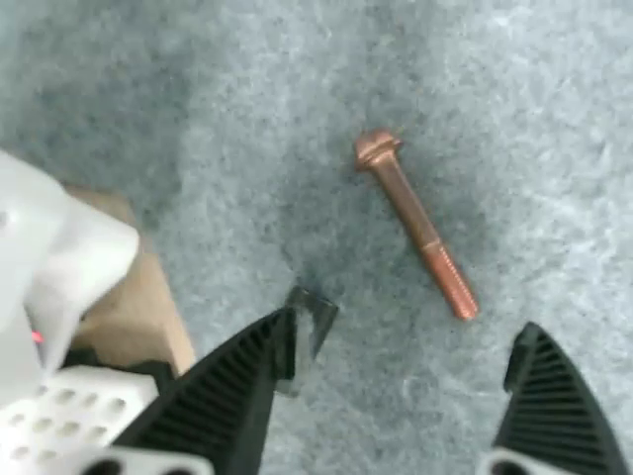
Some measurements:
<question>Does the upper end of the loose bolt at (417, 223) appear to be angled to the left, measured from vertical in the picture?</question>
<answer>yes</answer>
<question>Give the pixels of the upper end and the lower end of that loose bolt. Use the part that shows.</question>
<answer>(364, 132) and (471, 318)</answer>
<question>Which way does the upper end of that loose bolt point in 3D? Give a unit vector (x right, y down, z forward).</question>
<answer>(-0.50, -0.87, 0.02)</answer>
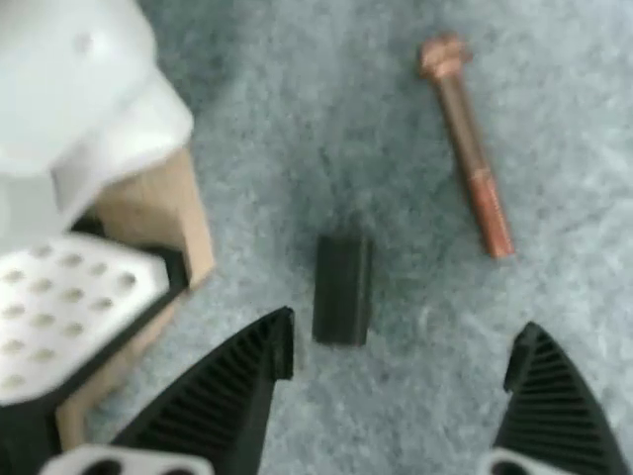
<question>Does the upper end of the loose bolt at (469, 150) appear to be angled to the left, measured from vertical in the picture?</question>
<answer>yes</answer>
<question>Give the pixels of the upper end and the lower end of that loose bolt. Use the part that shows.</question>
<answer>(434, 37) and (503, 257)</answer>
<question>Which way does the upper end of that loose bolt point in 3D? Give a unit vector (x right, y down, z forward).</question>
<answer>(-0.33, -0.94, -0.09)</answer>
